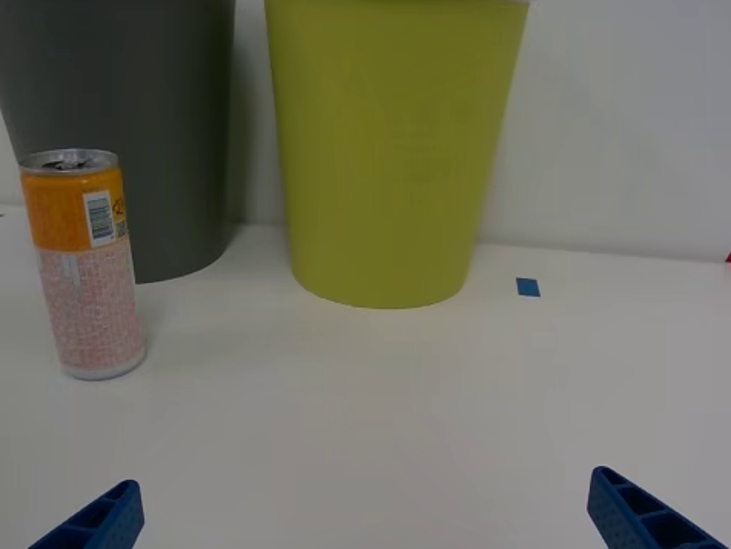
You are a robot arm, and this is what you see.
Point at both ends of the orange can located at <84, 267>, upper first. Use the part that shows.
<62, 150> and <106, 378>
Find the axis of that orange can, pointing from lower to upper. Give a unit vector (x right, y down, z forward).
(0.04, -0.91, -0.41)
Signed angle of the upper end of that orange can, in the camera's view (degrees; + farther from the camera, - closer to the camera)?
-23
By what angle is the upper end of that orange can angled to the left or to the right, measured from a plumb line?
1° to the left
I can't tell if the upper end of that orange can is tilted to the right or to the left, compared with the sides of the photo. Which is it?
To the left
